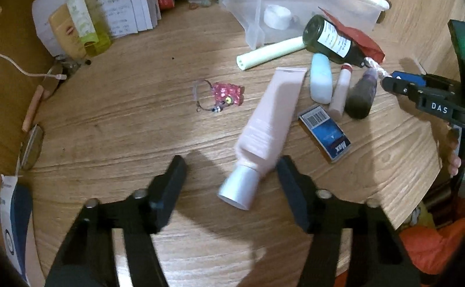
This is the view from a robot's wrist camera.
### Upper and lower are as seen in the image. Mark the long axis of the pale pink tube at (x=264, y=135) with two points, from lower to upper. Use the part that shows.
(x=231, y=205) and (x=293, y=63)

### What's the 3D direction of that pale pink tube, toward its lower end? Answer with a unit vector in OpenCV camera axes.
[-0.44, 0.79, -0.42]

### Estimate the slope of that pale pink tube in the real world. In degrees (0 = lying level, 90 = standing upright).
3°

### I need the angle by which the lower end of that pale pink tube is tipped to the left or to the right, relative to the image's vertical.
24° left

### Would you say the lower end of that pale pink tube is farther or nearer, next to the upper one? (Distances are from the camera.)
Nearer

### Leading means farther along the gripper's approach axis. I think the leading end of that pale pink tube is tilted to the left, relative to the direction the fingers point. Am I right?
No

